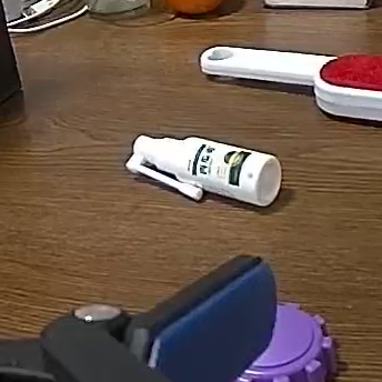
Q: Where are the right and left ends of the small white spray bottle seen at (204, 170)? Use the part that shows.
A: (281, 185) and (127, 153)
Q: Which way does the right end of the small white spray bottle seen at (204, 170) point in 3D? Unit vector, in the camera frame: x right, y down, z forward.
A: [0.78, 0.16, -0.60]
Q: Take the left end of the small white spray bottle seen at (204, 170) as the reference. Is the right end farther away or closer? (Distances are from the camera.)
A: closer
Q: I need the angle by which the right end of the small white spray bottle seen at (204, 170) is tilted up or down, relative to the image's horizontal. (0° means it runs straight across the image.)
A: down by 12 degrees
